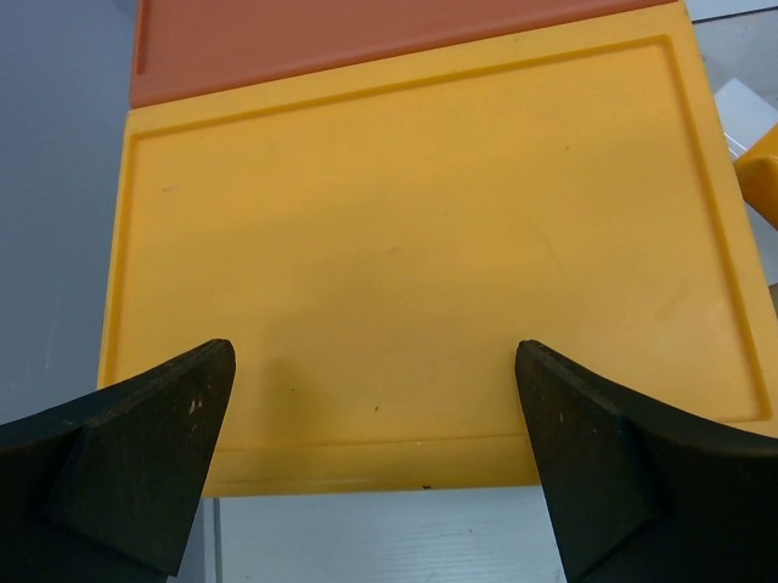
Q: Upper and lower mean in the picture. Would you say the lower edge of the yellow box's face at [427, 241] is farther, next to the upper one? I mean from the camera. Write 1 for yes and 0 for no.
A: 0
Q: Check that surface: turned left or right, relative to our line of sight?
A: left
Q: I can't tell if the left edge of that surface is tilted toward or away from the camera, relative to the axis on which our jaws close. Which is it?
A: away from the camera
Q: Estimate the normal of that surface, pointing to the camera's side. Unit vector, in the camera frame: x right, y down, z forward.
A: (-0.22, -0.25, -0.94)
